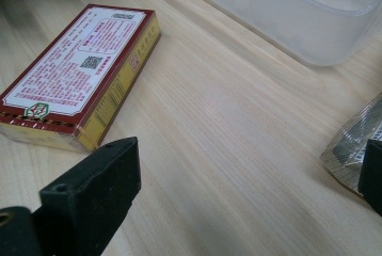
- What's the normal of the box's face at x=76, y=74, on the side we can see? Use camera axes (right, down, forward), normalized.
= (-0.13, -0.54, -0.83)
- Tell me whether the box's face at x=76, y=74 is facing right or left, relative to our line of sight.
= Left.
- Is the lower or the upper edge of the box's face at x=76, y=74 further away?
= Upper.
